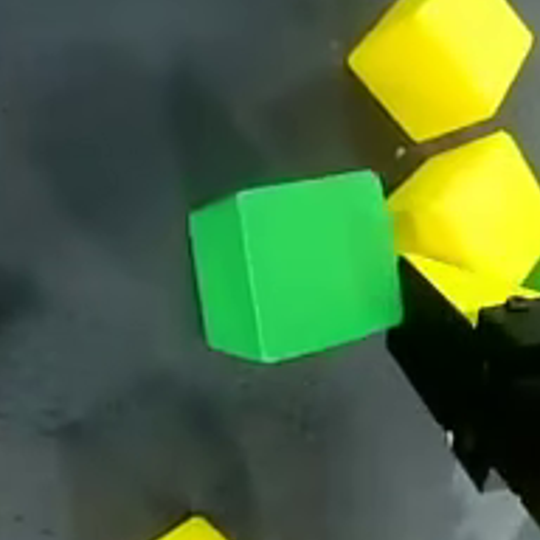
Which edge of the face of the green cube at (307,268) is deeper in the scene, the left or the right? right
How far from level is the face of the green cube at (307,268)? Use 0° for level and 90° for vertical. 2°
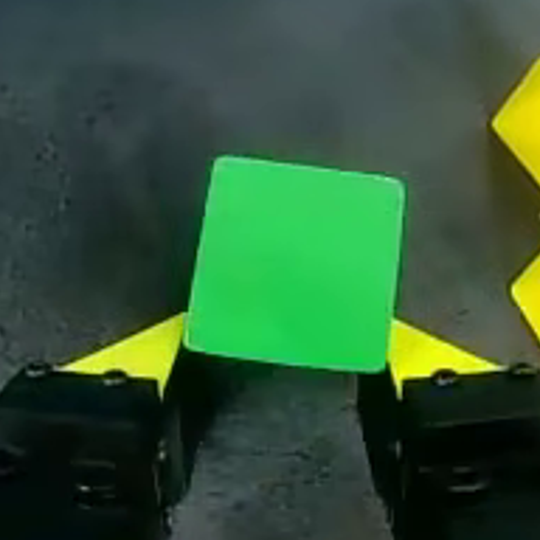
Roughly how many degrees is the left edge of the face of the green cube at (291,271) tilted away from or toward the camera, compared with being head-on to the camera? 5° toward
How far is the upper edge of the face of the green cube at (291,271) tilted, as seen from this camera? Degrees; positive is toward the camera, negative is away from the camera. 0
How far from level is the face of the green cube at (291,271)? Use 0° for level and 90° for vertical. 15°
